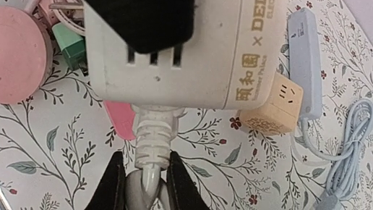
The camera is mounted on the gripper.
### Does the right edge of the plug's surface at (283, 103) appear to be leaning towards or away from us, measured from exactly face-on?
away

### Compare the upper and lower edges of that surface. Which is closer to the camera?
lower

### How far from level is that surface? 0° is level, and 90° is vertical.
1°

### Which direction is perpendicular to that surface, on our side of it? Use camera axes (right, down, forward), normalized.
x=0.33, y=-0.19, z=-0.93

